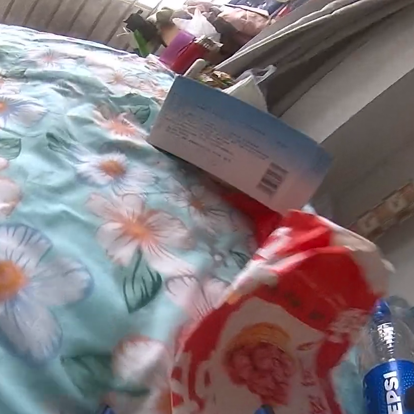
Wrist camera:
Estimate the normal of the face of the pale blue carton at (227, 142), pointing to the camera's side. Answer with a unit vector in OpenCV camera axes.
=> (-0.26, 0.20, -0.95)
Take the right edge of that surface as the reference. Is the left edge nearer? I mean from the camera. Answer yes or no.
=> No
